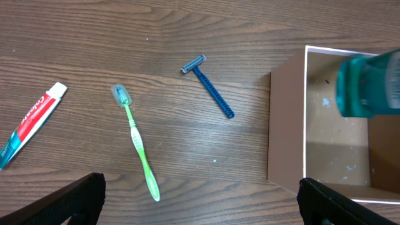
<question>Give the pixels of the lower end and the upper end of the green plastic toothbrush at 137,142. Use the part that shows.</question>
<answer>157,201 and 118,83</answer>
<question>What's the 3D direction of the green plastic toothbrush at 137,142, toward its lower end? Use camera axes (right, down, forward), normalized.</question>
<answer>x=0.34, y=0.94, z=-0.09</answer>
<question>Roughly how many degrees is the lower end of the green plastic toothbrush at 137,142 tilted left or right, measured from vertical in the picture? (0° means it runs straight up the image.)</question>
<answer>18° right</answer>
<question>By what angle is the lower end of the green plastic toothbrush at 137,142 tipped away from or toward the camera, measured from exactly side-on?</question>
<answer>3° toward</answer>
